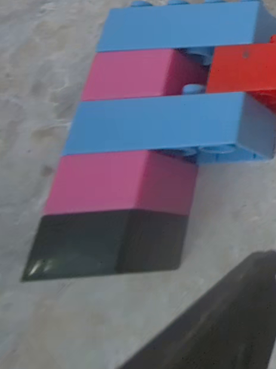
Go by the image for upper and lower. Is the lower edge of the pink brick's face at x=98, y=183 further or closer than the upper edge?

Closer.

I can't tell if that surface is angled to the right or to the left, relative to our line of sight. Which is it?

To the left.

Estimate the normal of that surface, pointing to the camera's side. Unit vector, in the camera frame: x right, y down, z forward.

[-0.61, -0.18, -0.78]

